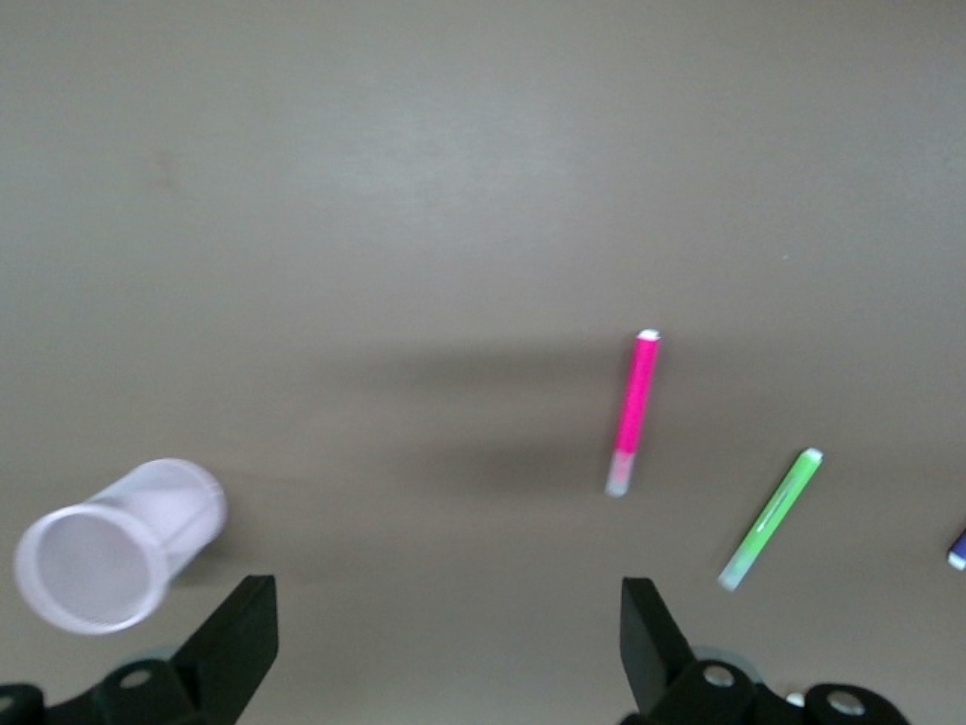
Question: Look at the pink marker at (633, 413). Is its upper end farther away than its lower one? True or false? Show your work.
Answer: Ends: upper (651, 329); lower (614, 496)
Axis, lower to upper (right, down, forward): x=0.15, y=-0.96, z=-0.22
Result: false

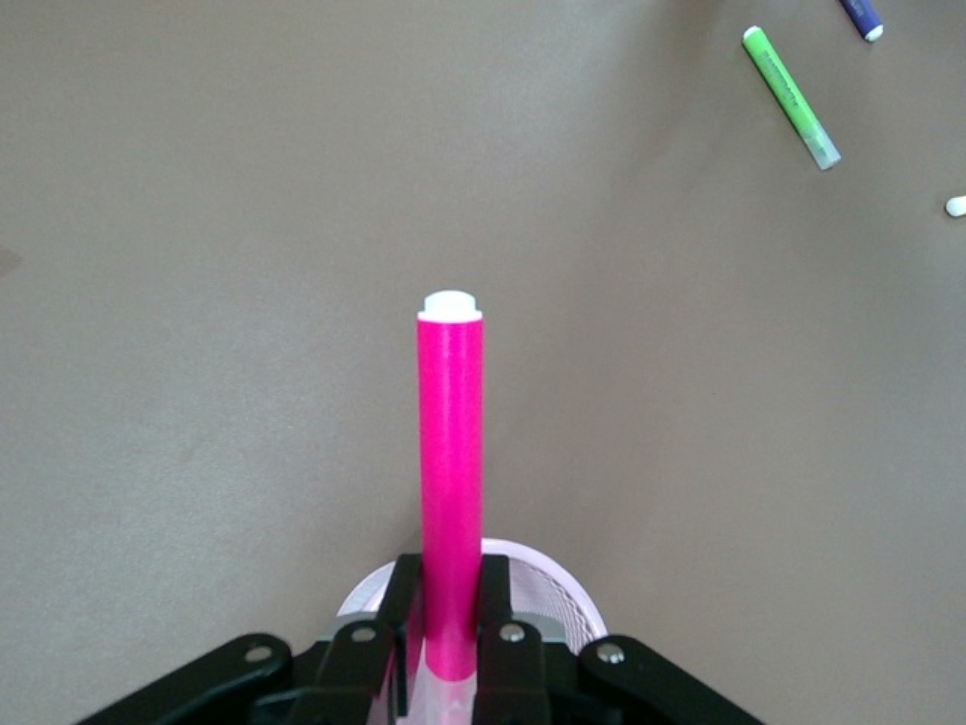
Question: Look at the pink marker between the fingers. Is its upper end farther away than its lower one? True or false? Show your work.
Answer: Ends: upper (451, 290); lower (451, 680)
Axis, lower to upper (right, down, forward): x=0.01, y=-0.97, z=-0.25
Result: false

